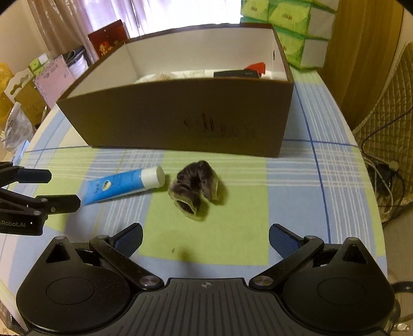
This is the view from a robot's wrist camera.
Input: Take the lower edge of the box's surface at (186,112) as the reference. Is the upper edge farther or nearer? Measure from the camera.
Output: nearer
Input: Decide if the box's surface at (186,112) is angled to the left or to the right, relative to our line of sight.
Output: left
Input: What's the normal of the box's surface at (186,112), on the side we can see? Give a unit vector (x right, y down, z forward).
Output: (-0.20, 0.83, -0.52)
